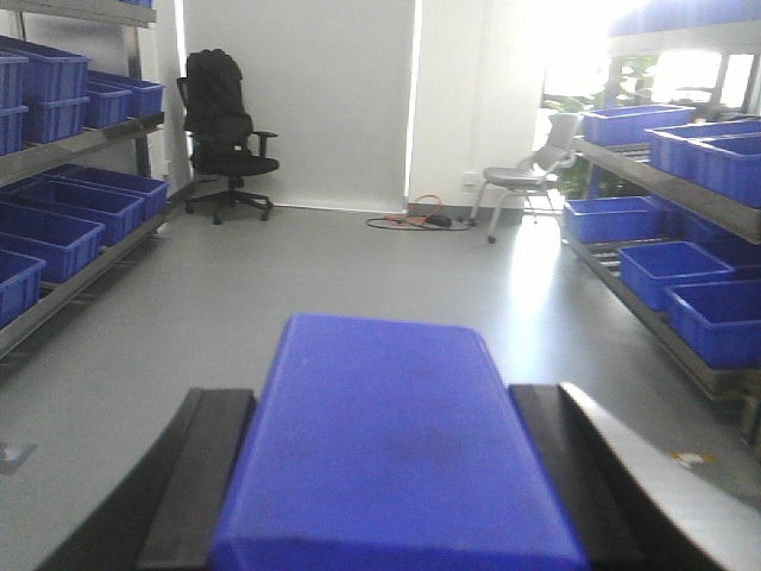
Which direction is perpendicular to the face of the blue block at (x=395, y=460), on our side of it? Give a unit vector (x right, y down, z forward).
x=0.04, y=-0.92, z=-0.39
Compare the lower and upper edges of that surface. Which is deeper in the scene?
upper
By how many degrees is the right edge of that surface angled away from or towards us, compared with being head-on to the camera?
5° away
